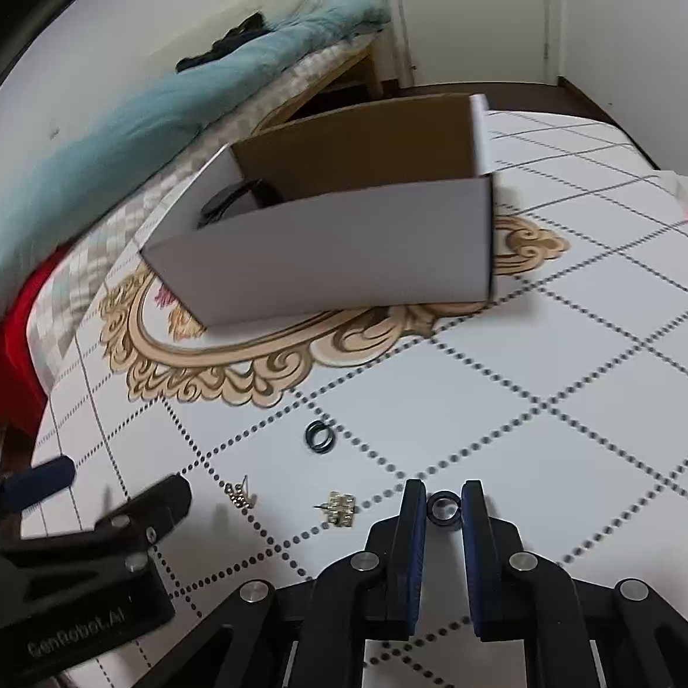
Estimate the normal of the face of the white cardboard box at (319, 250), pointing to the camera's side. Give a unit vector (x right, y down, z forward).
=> x=-0.15, y=0.83, z=-0.54
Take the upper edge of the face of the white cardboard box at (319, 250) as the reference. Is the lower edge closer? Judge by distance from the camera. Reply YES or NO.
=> NO
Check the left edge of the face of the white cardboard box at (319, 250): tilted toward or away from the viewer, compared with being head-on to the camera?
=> away
